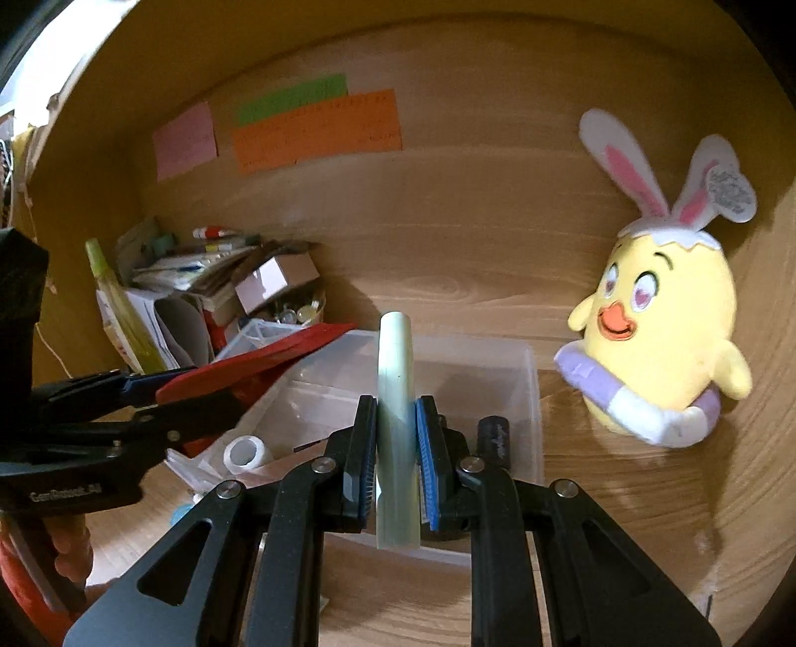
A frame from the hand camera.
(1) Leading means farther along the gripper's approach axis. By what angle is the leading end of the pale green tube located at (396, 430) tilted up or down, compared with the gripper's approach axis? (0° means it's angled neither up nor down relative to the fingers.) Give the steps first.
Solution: Ends: upper (394, 312); lower (398, 547)
Axis, lower to upper (right, down, forward): (-0.02, -0.77, 0.64)
Fingers: (-0.02, -0.23, 0.97)
Result: 37° up
